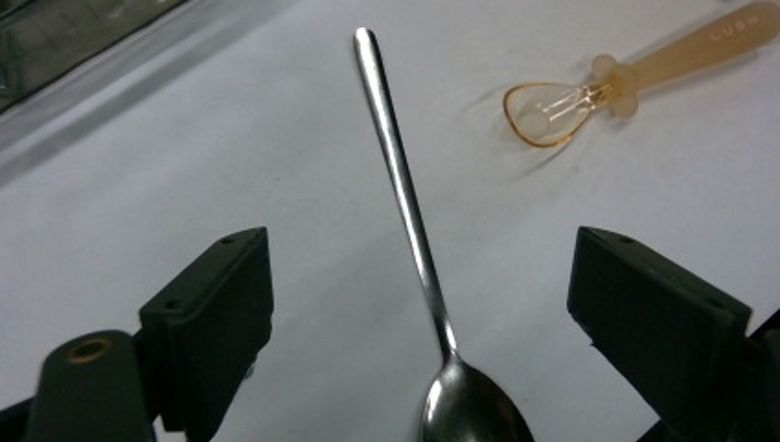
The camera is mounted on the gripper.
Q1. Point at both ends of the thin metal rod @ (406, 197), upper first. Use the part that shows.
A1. (359, 29) and (450, 358)

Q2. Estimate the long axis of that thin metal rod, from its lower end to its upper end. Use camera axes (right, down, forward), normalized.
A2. (-0.25, -0.95, 0.17)

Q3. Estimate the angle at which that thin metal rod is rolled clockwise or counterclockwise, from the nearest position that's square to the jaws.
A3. 16° counterclockwise

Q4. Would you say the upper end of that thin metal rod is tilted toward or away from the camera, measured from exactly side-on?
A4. away

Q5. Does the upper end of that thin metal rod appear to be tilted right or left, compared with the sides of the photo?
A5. left

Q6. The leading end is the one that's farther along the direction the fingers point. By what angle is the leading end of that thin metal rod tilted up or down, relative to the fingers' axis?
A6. 62° up

